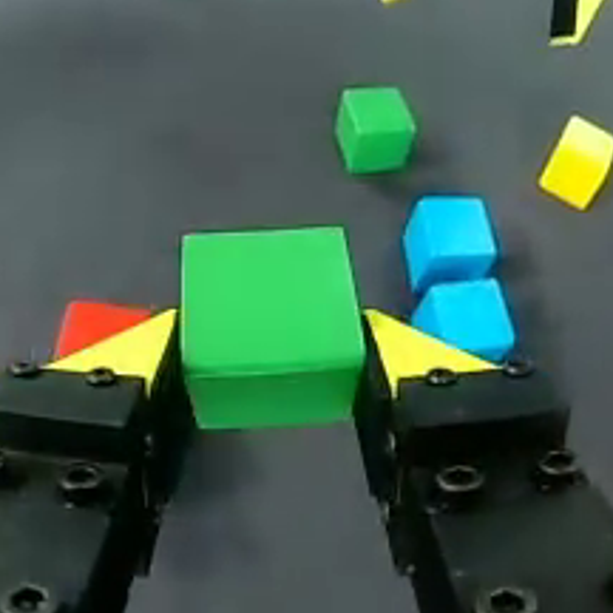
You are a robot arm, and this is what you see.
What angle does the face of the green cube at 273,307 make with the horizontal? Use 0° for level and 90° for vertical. 5 degrees
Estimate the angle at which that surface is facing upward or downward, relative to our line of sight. 30 degrees up
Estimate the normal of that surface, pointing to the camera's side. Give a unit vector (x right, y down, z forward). x=0.03, y=-0.50, z=-0.86
